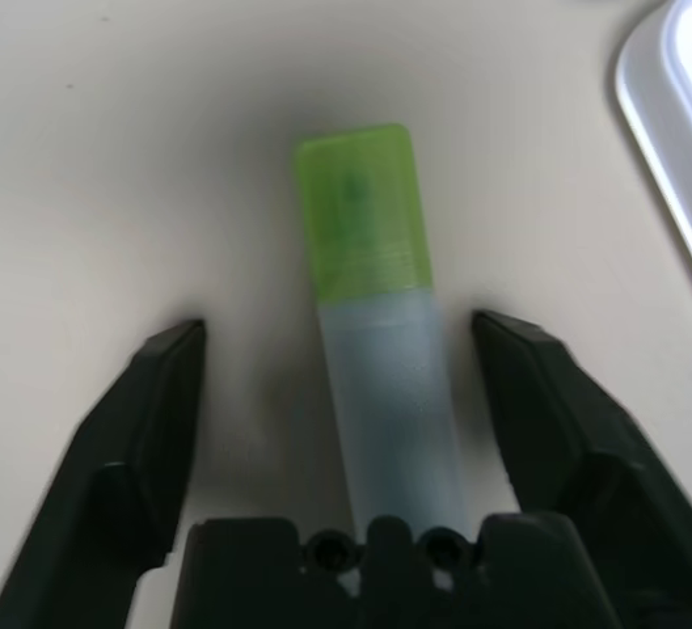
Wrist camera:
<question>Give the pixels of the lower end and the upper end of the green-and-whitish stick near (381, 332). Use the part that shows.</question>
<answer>(417, 539) and (345, 133)</answer>
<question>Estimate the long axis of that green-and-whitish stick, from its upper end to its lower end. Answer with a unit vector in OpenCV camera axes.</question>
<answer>x=0.18, y=0.98, z=0.07</answer>
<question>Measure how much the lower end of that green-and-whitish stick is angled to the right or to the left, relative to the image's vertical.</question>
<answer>right by 10 degrees</answer>
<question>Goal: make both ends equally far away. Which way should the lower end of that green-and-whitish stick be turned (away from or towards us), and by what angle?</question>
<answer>turn it towards us by 7 degrees</answer>
